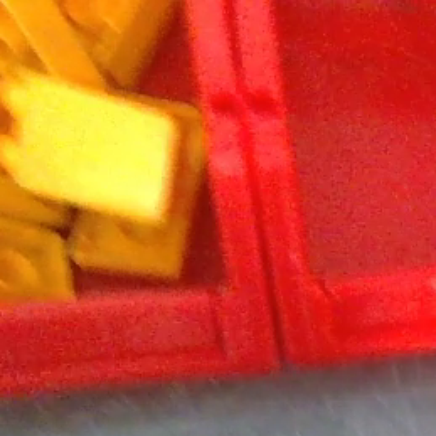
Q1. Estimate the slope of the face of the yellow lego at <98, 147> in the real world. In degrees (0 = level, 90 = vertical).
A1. 29°.

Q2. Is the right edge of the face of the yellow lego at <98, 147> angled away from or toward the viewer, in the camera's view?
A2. Toward the viewer.

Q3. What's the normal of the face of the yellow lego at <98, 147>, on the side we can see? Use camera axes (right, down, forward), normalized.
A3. [-0.13, 0.00, -0.99]

